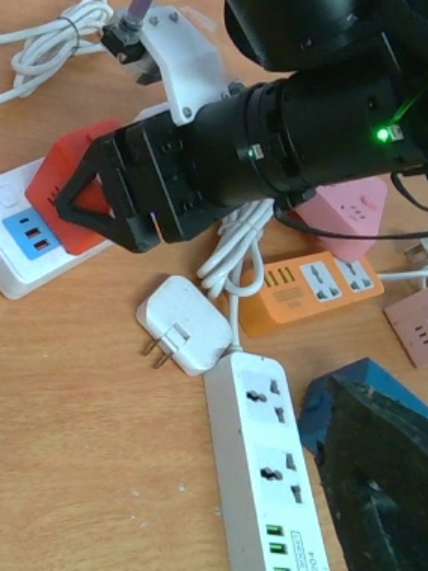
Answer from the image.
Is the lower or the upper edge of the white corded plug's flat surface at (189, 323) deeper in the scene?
upper
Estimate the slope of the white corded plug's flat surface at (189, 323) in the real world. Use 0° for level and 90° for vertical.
3°
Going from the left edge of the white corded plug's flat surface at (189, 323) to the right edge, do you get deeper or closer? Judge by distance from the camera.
deeper
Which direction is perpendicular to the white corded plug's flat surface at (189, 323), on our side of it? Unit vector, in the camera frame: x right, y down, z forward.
x=0.57, y=-0.43, z=-0.70
